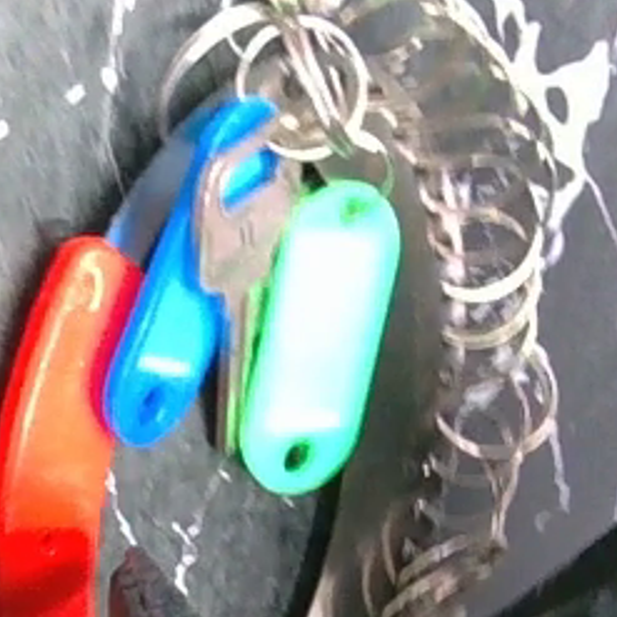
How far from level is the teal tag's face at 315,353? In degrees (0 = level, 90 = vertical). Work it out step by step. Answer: Normal (right, down, forward): [0.64, 0.28, -0.72]
Up: [0.70, 0.22, -0.68]
Result: 6°
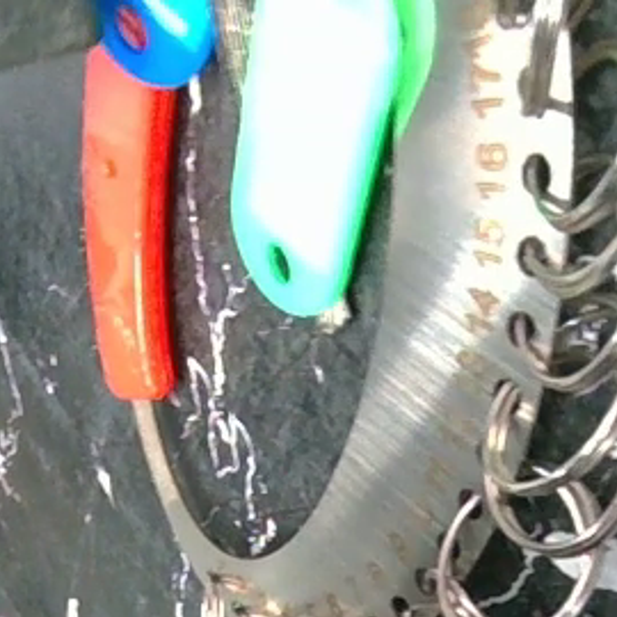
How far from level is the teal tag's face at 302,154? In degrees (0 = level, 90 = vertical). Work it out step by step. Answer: Normal (right, down, forward): [-0.74, 0.30, -0.60]
Up: [-0.77, 0.22, -0.60]
Result: 5°
